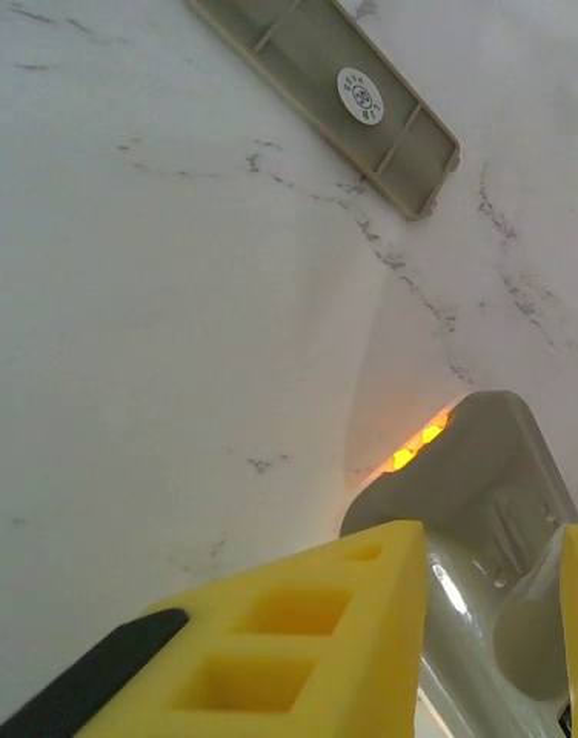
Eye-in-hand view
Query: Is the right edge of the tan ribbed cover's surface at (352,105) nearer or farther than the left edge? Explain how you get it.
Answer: Normal (right, down, forward): [0.45, -0.06, -0.89]
Result: Farther.
